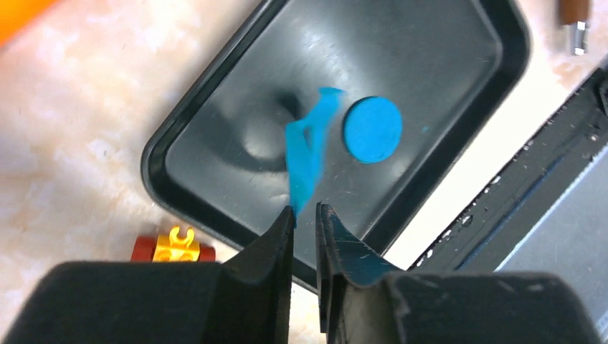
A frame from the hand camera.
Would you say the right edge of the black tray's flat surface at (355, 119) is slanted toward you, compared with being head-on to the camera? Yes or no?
no
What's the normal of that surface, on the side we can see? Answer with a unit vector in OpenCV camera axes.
(0.35, 0.26, -0.90)
